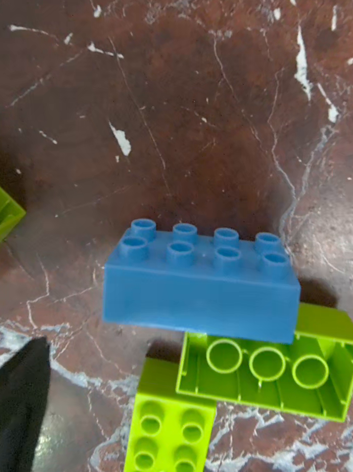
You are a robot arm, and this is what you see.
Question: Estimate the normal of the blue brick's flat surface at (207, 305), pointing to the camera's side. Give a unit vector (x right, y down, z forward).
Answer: (-0.12, 0.37, -0.92)

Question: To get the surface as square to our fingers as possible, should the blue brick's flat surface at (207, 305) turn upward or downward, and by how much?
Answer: Turn it down by 16°

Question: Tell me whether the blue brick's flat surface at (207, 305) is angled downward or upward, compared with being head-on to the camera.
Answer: Down

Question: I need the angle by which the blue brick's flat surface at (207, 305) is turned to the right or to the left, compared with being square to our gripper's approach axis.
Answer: Left by 3°

